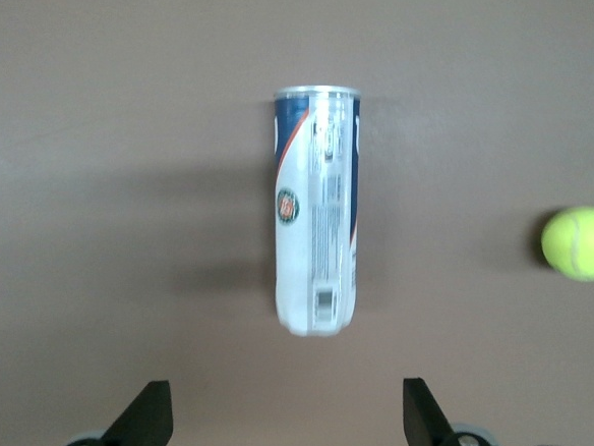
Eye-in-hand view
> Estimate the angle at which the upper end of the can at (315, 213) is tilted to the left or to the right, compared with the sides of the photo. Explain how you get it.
Ends: upper (316, 85); lower (313, 335)
Result: 1° to the right.
